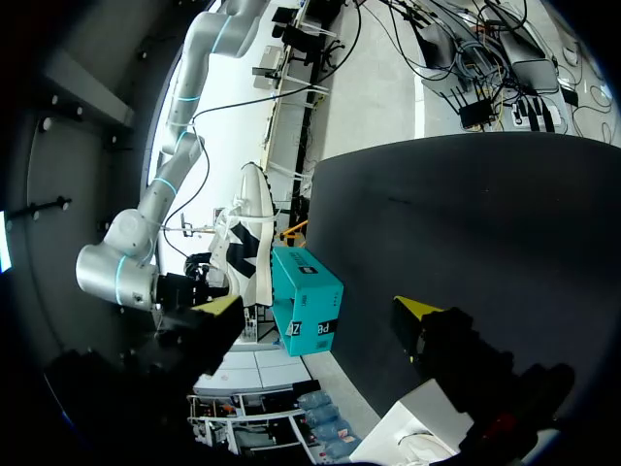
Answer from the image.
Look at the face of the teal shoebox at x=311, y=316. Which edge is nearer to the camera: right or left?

left

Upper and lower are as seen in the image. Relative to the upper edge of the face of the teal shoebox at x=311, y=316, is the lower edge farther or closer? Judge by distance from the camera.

farther

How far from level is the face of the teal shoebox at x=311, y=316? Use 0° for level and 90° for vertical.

89 deg

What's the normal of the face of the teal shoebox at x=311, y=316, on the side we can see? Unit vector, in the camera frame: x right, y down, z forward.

x=0.36, y=0.21, z=-0.91

